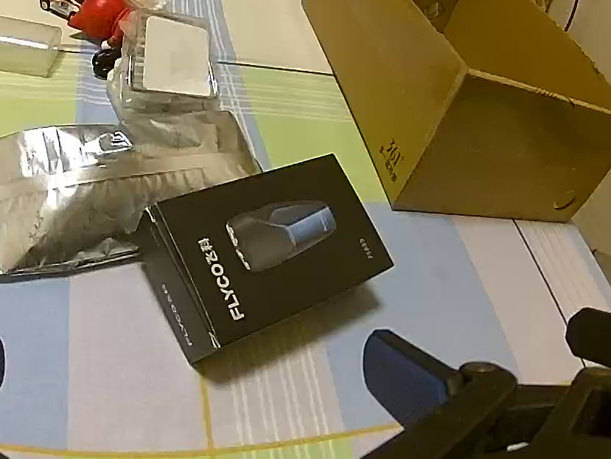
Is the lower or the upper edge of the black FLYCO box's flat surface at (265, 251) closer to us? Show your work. Normal (right, down, forward): (0.50, -0.40, -0.77)
Result: the lower edge
